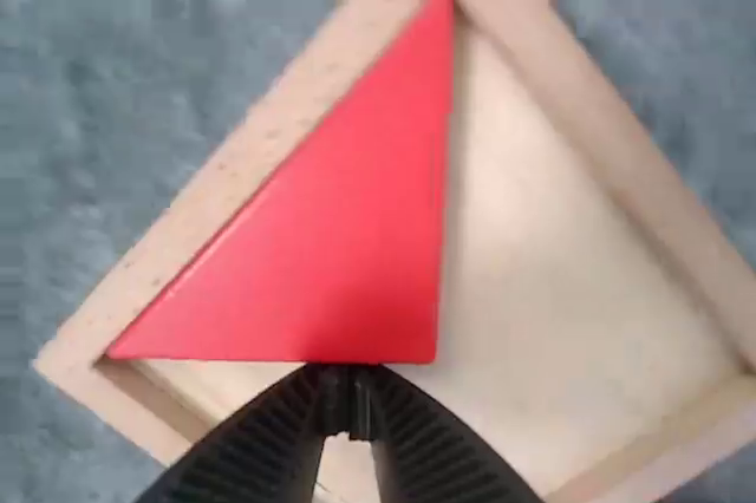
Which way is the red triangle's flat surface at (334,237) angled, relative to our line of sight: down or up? down
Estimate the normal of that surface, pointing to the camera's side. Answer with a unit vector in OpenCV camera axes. [-0.02, 0.29, -0.96]
